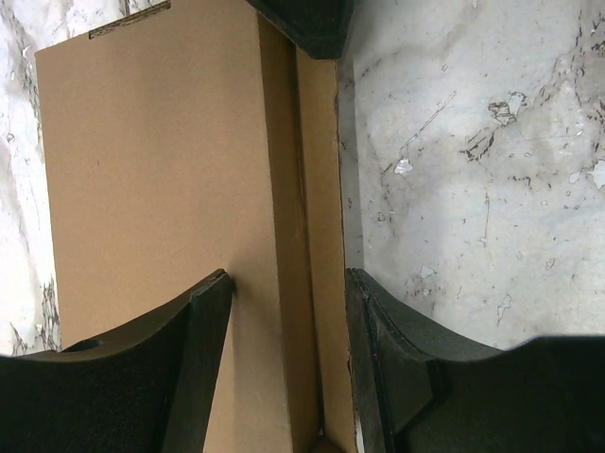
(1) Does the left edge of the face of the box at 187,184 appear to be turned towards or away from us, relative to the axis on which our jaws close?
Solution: away
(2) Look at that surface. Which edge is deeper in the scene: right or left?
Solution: left
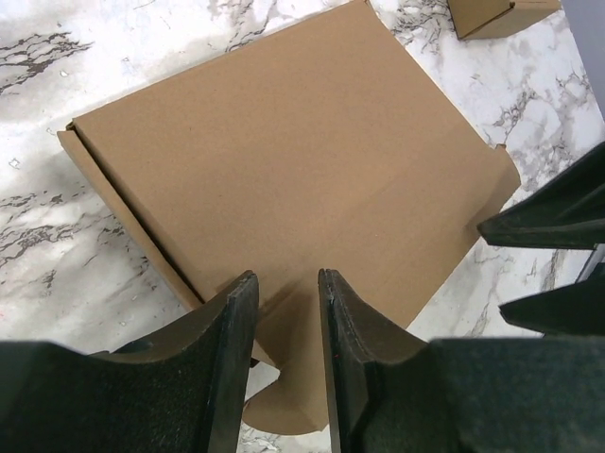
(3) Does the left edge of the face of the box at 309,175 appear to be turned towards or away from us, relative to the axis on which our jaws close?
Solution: towards
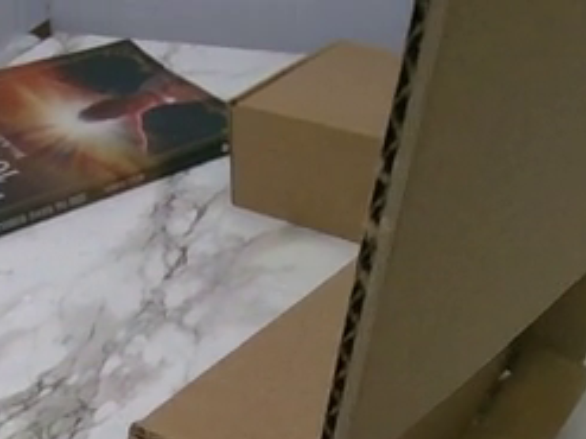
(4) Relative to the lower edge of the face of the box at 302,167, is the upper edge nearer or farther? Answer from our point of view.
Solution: nearer
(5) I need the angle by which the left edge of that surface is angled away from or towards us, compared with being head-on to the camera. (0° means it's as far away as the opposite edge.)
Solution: away by 36°
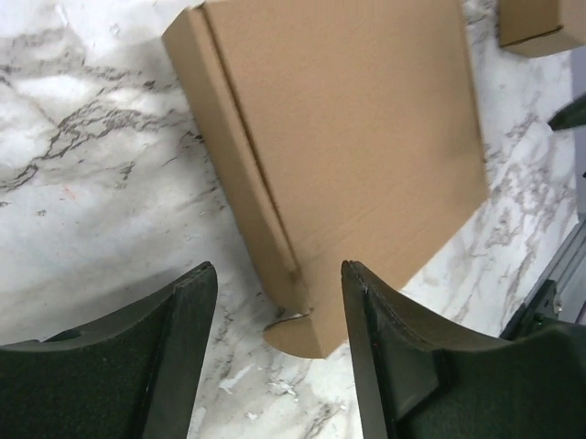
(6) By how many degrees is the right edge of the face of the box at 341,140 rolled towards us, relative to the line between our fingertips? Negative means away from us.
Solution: -39
